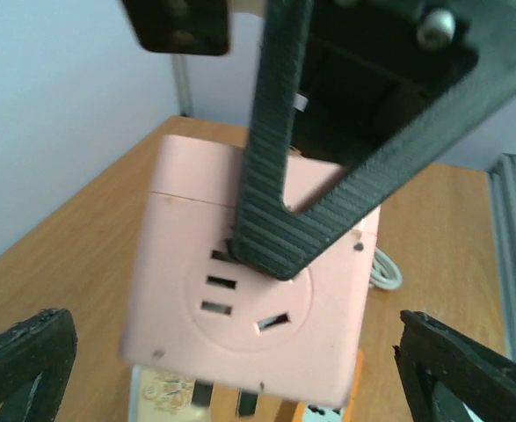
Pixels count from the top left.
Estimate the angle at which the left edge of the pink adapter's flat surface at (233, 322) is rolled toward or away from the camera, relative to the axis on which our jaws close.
6° away
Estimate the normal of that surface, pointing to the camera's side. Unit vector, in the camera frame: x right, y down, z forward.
[-0.04, -0.08, -1.00]
